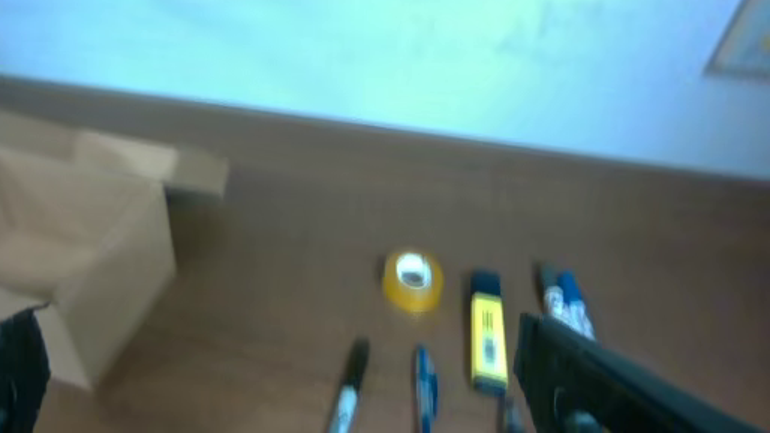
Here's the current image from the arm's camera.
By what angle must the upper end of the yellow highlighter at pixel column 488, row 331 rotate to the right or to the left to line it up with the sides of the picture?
Turn it right by 3 degrees.
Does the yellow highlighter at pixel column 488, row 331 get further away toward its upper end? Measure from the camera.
Yes.
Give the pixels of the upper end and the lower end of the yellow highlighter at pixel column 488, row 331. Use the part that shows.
column 484, row 272 and column 491, row 394
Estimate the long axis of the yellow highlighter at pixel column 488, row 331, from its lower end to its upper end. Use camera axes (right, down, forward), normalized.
x=0.12, y=-0.65, z=0.75
